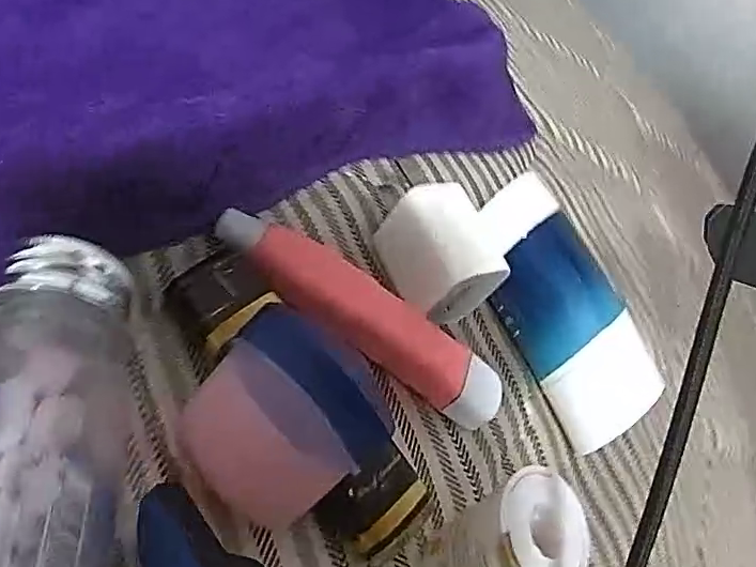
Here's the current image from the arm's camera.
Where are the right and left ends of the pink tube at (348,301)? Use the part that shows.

(466,394) and (223,215)

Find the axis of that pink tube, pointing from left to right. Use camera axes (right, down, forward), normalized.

x=0.81, y=0.55, z=0.19

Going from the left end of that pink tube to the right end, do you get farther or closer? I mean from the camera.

Farther.

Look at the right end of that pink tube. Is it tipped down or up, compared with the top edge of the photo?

Down.

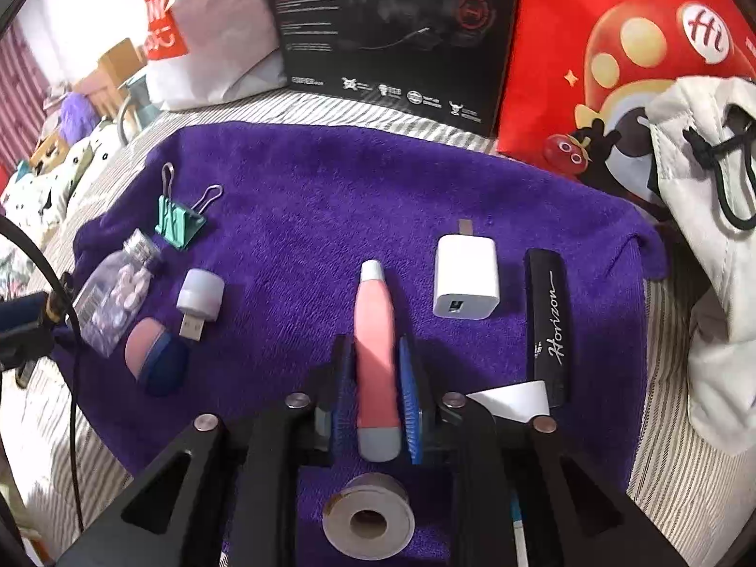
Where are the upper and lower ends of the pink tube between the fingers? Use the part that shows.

(370,260) and (381,462)

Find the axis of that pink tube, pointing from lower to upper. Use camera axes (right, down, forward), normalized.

x=-0.05, y=-0.89, z=0.46

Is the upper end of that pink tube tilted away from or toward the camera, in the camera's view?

Away from the camera.

